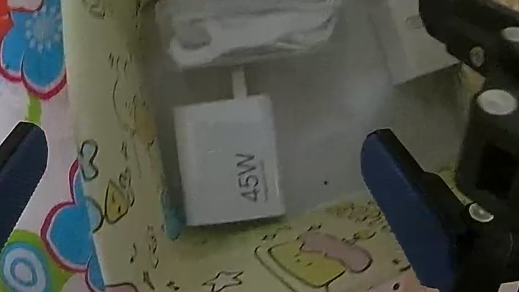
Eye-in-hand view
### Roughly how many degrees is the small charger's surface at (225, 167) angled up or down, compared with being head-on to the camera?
4 degrees down.

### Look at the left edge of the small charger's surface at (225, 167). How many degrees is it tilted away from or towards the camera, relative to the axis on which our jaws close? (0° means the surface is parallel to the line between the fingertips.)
6 degrees away.

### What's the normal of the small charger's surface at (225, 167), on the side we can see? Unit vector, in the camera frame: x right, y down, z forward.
(0.05, 0.01, -1.00)

